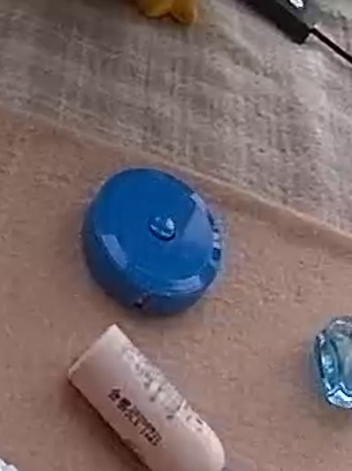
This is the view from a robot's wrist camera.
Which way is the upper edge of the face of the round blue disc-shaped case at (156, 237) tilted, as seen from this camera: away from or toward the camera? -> away from the camera
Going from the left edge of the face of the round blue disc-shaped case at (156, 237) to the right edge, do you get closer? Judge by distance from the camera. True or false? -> false
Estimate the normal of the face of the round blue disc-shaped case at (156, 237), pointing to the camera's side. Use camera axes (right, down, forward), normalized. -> (0.43, -0.53, -0.73)
